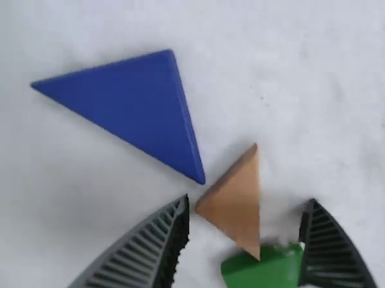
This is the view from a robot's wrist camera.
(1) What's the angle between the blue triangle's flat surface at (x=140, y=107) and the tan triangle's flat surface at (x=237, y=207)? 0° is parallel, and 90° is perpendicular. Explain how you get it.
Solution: Normal (right, down, forward): (-0.06, 0.34, -0.94)
Other normal: (-0.04, 0.31, -0.95)
Result: 2°
